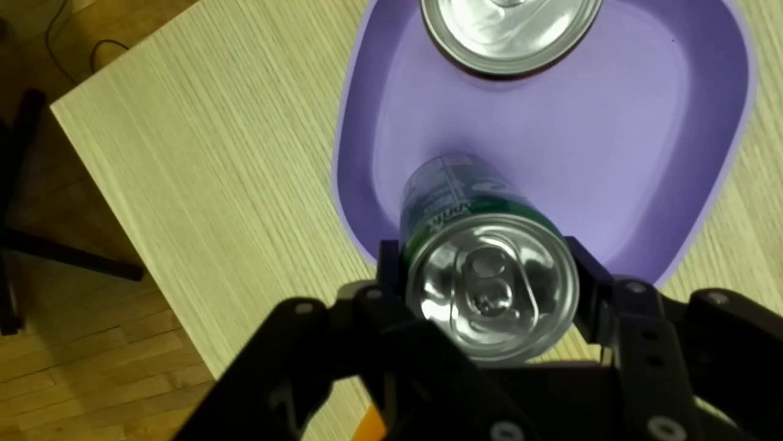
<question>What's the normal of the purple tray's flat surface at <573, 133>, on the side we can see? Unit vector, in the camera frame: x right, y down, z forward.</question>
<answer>[-0.20, 0.24, -0.95]</answer>
